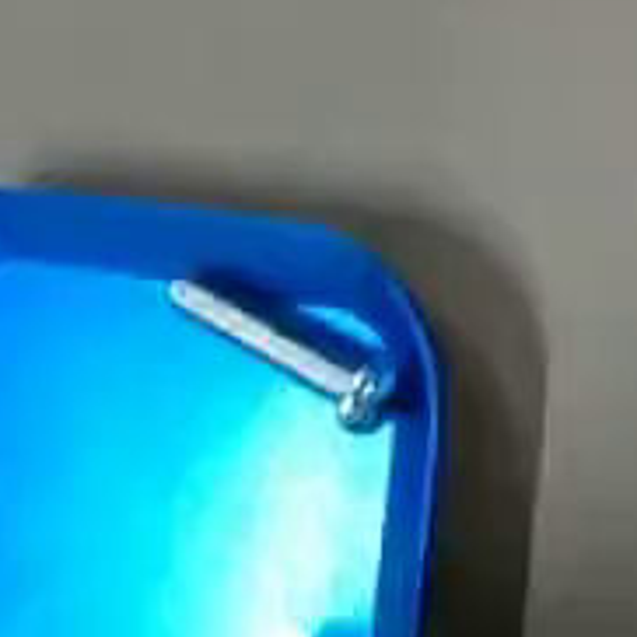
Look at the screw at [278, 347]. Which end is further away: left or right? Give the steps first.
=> Ends: right [385, 409]; left [170, 284]
Axis, left to right (right, down, forward): [0.80, 0.46, -0.39]
Result: The left end.
